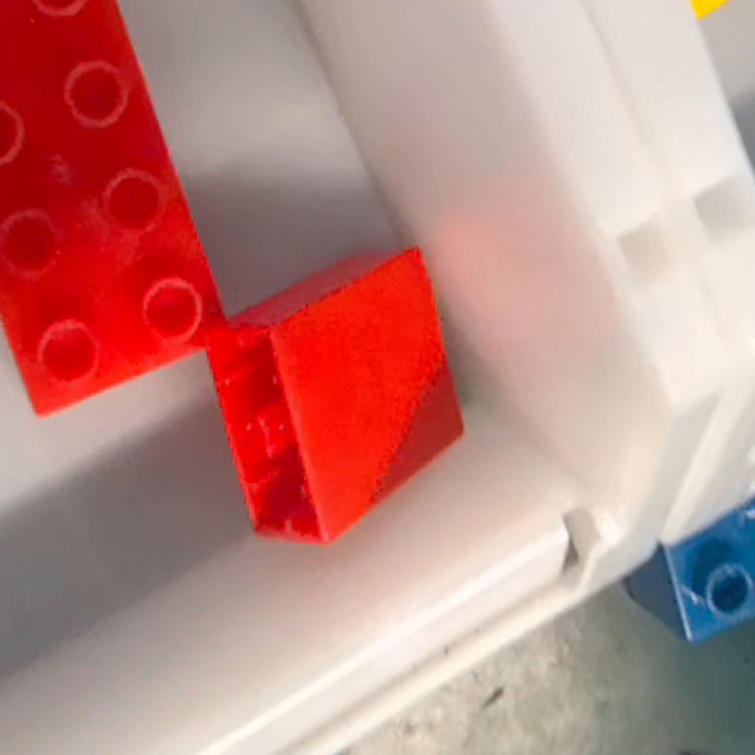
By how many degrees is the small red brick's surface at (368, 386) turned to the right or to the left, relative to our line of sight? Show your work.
Normal (right, down, forward): [0.67, 0.07, -0.74]
Result: 42° to the right
